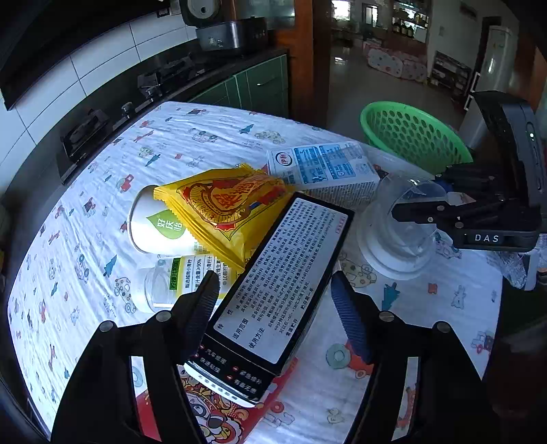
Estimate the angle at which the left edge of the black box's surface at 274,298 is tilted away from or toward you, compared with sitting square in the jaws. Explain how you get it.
Normal (right, down, forward): x=-0.05, y=-0.58, z=-0.81
Line between the fingertips: x=1.00, y=0.01, z=0.00
Result: 3° away from me
